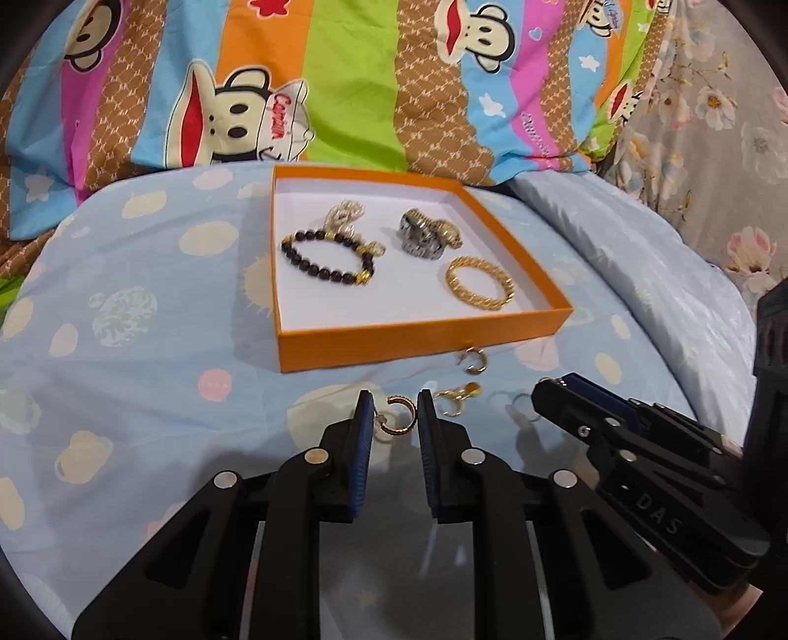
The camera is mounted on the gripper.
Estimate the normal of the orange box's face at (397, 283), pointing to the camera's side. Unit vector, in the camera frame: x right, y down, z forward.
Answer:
x=0.25, y=-0.64, z=-0.72
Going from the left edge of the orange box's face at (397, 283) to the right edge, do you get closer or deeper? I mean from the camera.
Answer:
deeper
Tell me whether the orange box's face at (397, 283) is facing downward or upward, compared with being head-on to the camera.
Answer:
upward
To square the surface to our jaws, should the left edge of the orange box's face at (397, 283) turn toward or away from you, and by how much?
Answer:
turn it away from me by 14°
